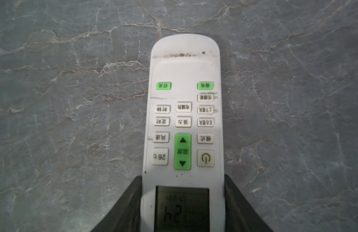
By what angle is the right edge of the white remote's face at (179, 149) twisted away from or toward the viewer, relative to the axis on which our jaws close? 4 degrees toward
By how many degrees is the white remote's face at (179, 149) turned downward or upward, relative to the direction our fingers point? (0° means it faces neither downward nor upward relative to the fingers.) 39 degrees up
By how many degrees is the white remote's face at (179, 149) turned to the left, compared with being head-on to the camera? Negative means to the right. 4
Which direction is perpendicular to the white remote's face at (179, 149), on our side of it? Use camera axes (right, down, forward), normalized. [-0.08, -0.17, -0.98]
